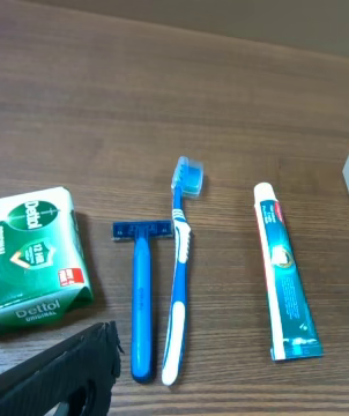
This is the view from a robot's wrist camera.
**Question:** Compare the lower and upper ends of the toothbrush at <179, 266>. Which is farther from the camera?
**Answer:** The upper end

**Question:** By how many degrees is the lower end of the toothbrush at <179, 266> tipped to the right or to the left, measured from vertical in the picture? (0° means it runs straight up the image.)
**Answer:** To the left by 3 degrees

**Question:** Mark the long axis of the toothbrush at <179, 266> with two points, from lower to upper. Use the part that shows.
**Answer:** <174, 384> and <185, 156>

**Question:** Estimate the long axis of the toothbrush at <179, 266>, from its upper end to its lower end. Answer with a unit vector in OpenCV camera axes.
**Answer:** x=-0.05, y=0.72, z=-0.69

